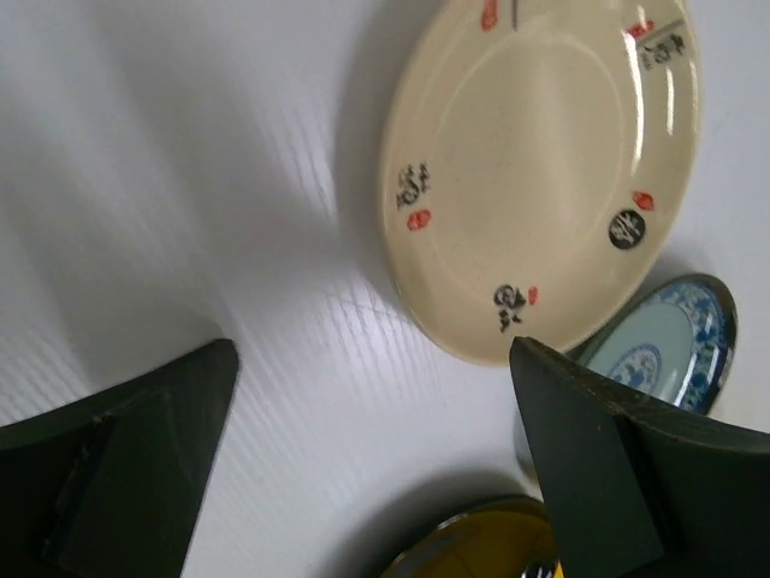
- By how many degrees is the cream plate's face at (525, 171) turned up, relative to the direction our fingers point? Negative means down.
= 29
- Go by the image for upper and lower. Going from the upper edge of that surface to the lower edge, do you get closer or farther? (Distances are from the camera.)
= farther
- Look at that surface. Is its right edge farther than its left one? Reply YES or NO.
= YES
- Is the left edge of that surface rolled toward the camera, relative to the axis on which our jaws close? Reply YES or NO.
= YES
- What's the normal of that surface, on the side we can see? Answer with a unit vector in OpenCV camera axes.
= [0.45, 0.32, -0.83]
